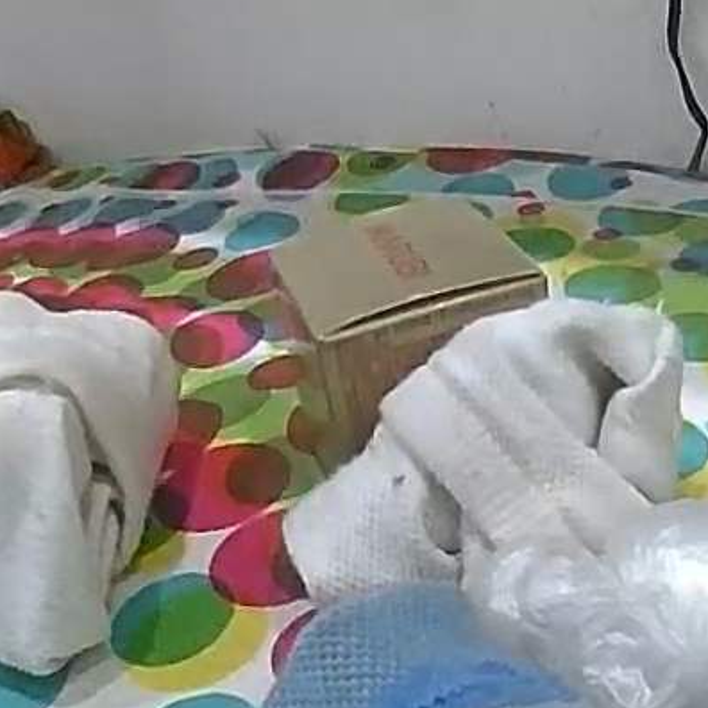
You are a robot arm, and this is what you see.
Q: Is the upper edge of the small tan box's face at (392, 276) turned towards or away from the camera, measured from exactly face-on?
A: Away
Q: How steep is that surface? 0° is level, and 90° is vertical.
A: 2°
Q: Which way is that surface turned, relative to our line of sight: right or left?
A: Left
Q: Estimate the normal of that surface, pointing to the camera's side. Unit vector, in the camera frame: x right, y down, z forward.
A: (-0.20, -0.84, -0.51)
